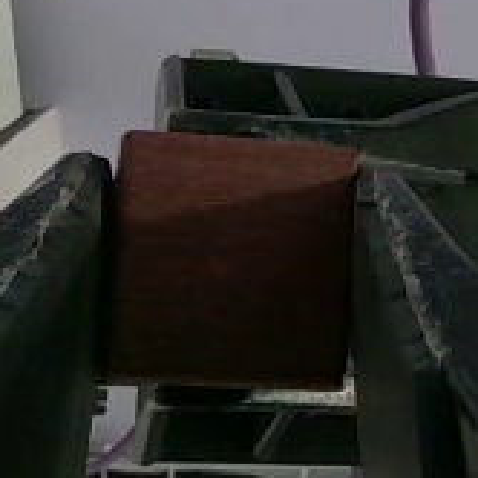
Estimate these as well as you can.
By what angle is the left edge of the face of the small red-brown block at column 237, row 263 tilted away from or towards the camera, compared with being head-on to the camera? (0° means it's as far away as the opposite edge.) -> 1° towards the camera
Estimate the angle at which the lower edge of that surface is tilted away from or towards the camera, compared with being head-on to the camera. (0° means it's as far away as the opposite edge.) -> 2° away from the camera
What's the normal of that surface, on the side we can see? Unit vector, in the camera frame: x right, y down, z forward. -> (0.02, 0.02, -1.00)
